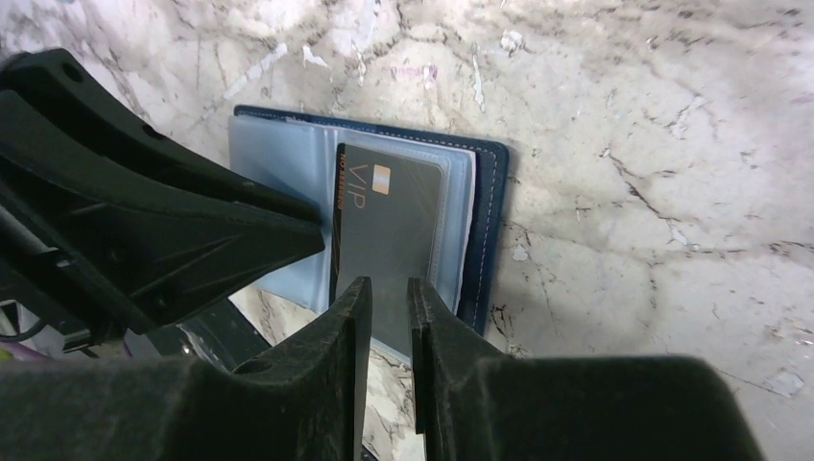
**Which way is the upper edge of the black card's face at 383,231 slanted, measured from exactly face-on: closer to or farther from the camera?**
Closer to the camera

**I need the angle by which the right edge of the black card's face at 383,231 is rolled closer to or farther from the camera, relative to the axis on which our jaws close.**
36 degrees closer to the camera

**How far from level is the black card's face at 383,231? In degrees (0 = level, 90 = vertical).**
0 degrees

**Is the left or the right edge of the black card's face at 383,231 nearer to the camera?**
The right edge

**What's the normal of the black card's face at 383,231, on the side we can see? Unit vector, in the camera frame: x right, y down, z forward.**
(-0.59, 0.20, -0.78)

